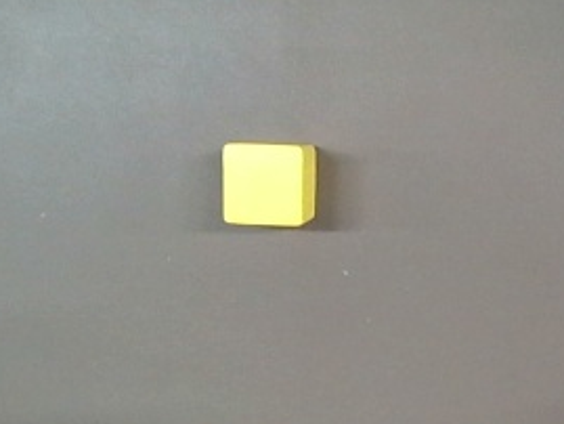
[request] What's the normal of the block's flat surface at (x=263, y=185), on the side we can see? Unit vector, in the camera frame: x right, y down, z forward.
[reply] [-0.18, 0.03, -0.98]
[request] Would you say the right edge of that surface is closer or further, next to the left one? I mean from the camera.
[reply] Closer.
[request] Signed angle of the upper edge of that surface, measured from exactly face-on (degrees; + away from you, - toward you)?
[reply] 0
